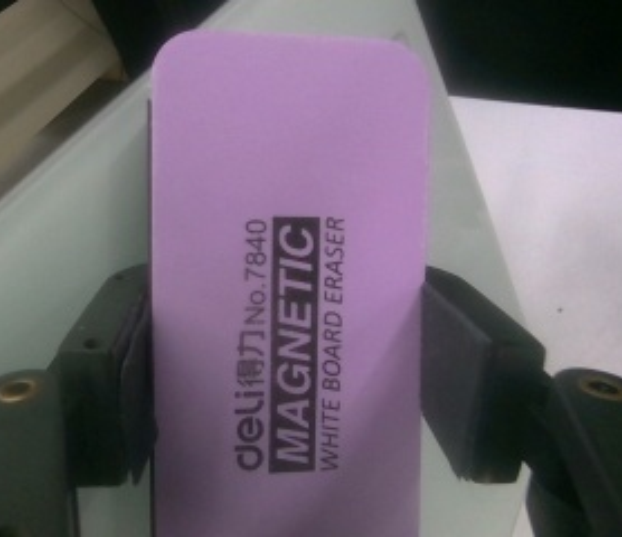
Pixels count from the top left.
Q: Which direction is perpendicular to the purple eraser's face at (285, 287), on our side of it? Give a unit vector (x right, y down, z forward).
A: x=0.24, y=0.04, z=-0.97
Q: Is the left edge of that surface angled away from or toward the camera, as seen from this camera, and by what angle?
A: toward the camera by 11 degrees
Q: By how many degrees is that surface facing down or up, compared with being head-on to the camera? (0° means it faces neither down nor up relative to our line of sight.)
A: down by 5 degrees
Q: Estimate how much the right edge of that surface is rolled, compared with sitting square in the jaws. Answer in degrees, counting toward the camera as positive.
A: -5
